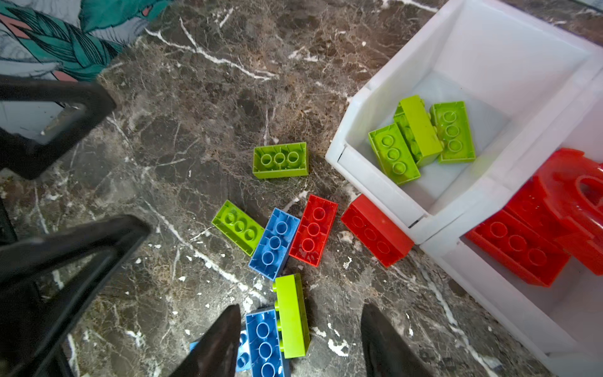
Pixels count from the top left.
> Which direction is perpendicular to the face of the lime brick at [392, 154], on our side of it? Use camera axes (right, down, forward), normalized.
(-0.33, -0.26, -0.91)
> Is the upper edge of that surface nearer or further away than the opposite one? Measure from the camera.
further away
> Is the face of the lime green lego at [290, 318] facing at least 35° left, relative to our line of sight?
no
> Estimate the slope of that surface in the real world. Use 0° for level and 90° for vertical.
1°
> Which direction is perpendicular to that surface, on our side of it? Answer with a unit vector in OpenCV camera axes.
(-0.19, -0.28, -0.94)
